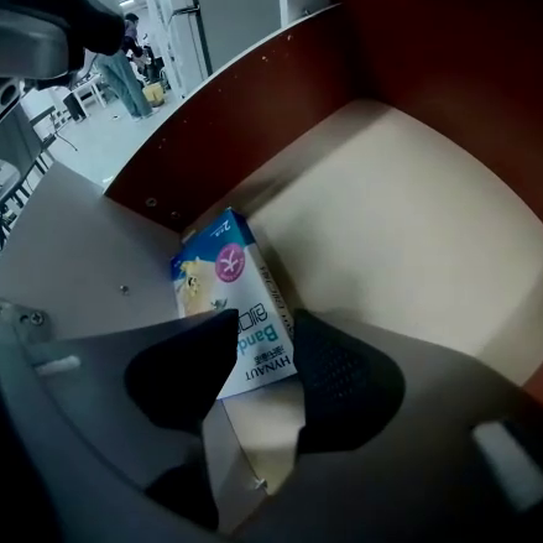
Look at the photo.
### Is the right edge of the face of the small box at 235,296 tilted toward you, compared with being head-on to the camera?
yes

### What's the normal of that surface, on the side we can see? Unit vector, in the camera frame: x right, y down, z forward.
(-0.44, -0.14, -0.88)

